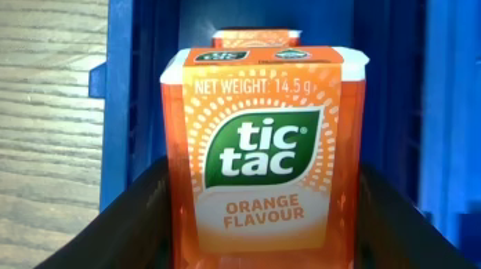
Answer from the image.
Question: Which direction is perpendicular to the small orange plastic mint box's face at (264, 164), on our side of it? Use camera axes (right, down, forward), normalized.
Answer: (0.01, 0.36, -0.93)

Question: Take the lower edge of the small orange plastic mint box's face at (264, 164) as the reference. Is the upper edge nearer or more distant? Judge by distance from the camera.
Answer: nearer

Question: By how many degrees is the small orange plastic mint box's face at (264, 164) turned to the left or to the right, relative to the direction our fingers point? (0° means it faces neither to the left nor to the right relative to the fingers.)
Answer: right by 7°

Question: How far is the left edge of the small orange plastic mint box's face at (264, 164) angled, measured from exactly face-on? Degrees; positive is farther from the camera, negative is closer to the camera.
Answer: -4

